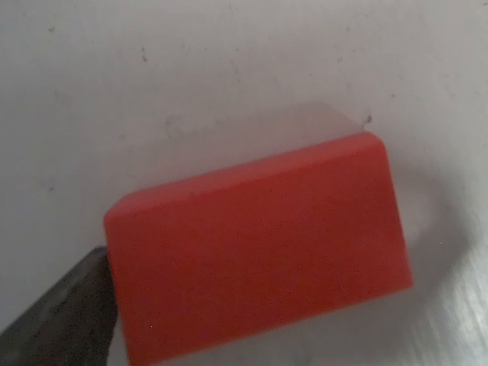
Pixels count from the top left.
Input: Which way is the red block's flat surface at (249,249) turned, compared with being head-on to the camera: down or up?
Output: Down.
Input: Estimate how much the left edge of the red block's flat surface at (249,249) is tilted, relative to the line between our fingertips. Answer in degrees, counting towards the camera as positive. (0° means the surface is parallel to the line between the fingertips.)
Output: 5
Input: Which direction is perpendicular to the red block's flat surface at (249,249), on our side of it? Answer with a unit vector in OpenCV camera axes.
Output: (0.00, 0.26, -0.97)
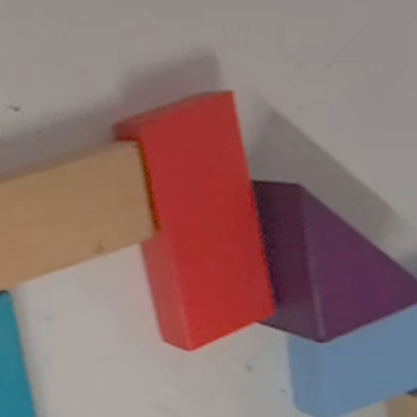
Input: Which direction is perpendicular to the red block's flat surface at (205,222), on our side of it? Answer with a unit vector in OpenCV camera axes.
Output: (0.58, 0.09, -0.81)
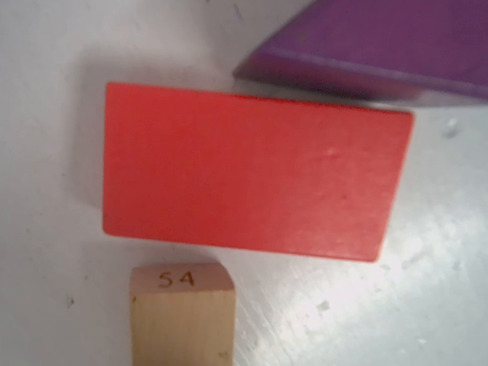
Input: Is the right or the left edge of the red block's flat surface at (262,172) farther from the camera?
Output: Right.
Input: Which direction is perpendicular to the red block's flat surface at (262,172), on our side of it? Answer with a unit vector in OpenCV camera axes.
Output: (0.19, 0.21, -0.96)
